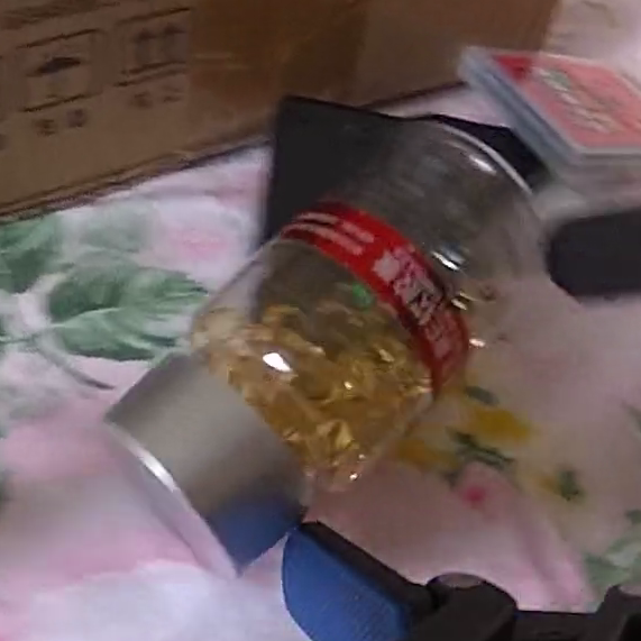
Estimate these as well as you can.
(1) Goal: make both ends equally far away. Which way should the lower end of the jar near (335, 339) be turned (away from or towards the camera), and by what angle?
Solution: turn it 26 degrees away from the camera
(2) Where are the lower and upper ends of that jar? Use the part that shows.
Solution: (162, 517) and (495, 152)
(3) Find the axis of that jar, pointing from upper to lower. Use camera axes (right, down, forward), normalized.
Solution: [-0.63, 0.66, -0.40]
